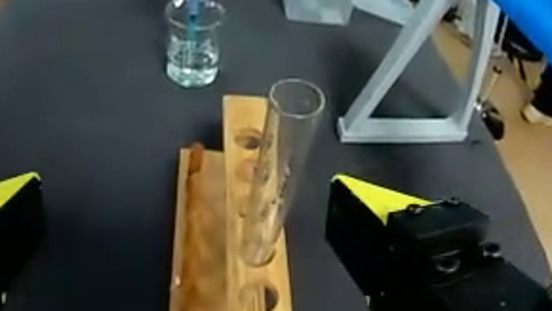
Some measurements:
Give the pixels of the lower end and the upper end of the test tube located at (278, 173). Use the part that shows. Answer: (251, 264) and (300, 80)
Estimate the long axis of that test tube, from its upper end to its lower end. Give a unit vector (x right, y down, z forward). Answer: [-0.15, 0.64, 0.75]
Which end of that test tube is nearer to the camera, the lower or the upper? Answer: upper
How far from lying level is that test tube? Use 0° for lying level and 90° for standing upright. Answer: 88 degrees
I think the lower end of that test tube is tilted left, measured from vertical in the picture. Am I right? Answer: yes
